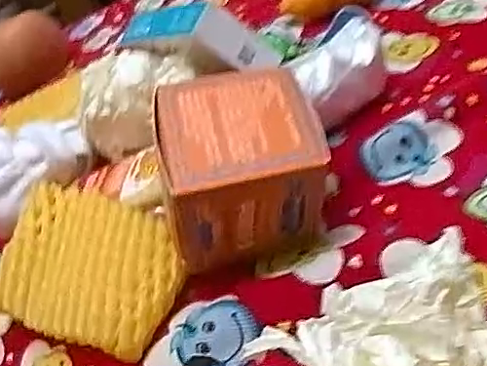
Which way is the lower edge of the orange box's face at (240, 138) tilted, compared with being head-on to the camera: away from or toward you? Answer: Toward.
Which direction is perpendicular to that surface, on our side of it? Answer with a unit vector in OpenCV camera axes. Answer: [-0.03, -0.60, -0.80]
